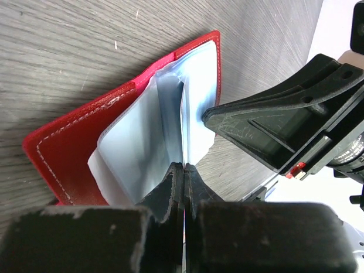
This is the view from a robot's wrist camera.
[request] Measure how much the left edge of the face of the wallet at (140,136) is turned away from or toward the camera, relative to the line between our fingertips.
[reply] Toward the camera by 52°.
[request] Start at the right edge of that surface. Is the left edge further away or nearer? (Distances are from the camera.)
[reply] Nearer.
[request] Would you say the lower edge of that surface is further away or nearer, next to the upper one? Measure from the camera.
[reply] Further away.
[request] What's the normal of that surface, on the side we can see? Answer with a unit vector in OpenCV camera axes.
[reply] x=0.78, y=0.21, z=-0.59
